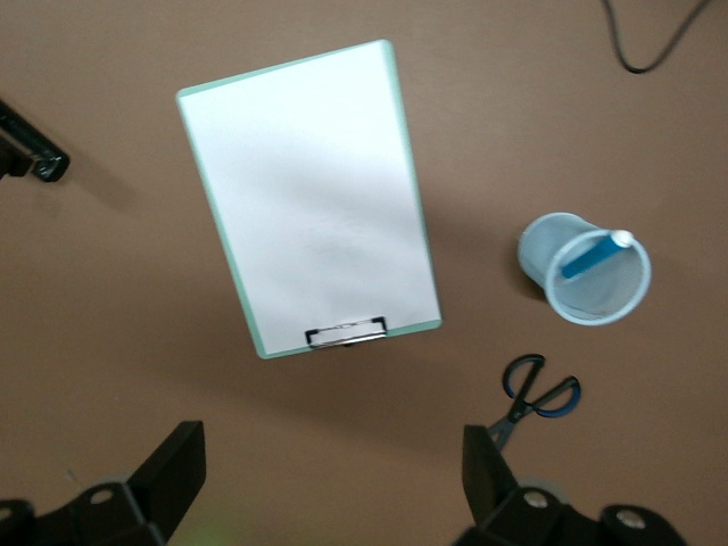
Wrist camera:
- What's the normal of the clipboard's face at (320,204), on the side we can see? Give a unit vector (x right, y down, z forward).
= x=-0.05, y=0.28, z=-0.96
